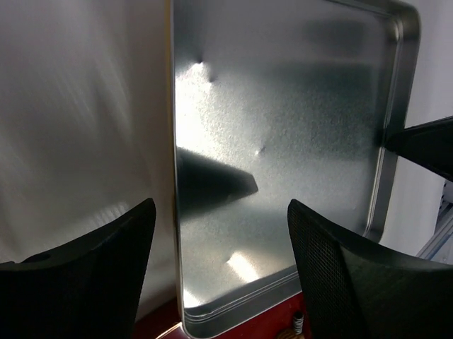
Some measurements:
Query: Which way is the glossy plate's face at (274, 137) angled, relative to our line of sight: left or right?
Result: right
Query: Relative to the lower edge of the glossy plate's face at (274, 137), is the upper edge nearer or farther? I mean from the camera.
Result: nearer
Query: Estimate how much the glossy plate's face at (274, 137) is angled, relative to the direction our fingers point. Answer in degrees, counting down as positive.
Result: -29
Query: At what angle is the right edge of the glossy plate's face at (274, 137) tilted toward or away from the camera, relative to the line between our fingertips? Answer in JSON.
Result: {"direction": "away", "degrees": 27}
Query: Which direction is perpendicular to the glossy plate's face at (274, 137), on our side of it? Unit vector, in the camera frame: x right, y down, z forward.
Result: [0.46, 0.32, -0.83]
